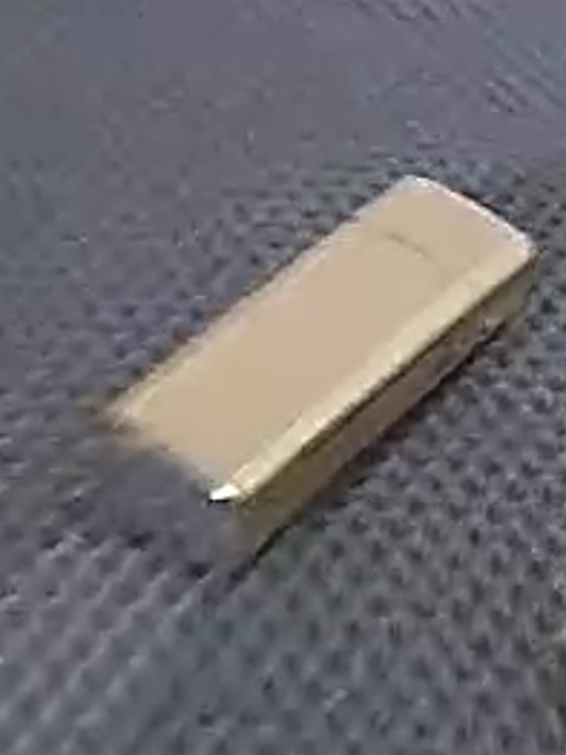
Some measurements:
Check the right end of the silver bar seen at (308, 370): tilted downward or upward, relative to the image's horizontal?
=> up
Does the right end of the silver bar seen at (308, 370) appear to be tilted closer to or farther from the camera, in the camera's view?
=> farther
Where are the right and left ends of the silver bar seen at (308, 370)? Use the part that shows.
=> (503, 213) and (118, 536)
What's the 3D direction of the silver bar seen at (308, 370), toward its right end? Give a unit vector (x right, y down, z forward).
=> (0.60, -0.51, 0.61)
